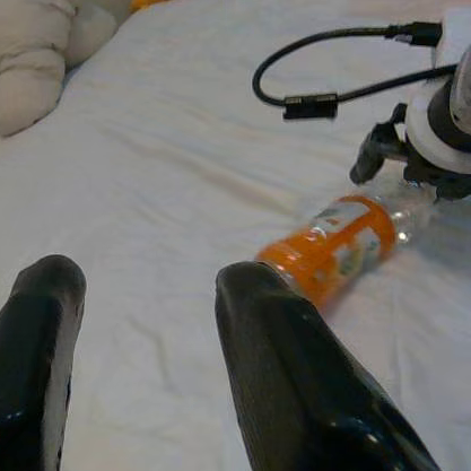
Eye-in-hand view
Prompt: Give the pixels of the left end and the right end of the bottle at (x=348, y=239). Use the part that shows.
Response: (x=277, y=289) and (x=429, y=183)

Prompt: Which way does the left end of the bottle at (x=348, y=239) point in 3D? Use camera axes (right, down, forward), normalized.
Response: [-0.75, 0.49, -0.45]

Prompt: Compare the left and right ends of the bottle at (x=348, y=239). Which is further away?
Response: Right

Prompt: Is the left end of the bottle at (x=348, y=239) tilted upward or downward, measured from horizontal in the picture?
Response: Down

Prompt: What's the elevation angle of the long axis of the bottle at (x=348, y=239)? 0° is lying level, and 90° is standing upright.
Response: 13°

